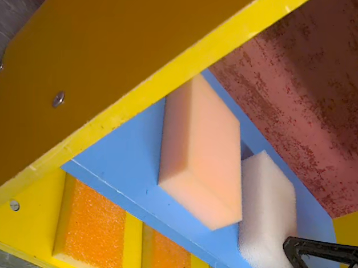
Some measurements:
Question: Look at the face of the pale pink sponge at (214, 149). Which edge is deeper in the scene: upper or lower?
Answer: Upper

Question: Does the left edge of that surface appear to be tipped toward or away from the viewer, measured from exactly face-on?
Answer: Toward

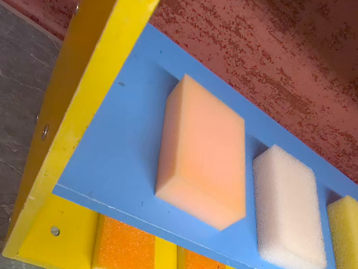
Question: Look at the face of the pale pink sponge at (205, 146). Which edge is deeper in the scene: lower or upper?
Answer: Upper

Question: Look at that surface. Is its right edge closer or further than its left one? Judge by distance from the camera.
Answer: Further

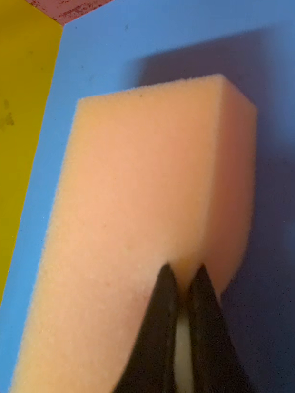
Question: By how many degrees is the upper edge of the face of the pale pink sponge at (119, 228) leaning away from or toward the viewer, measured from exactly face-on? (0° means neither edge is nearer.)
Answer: 7 deg away

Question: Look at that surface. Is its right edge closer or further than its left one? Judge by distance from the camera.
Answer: Closer

